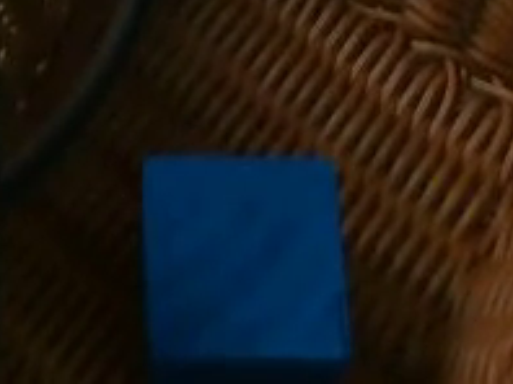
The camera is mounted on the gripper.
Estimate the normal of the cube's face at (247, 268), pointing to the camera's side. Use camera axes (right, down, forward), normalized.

(0.07, -0.28, -0.96)

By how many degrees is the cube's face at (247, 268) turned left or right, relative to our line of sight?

Right by 4 degrees.

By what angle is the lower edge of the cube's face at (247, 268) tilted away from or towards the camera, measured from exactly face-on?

Towards by 14 degrees.

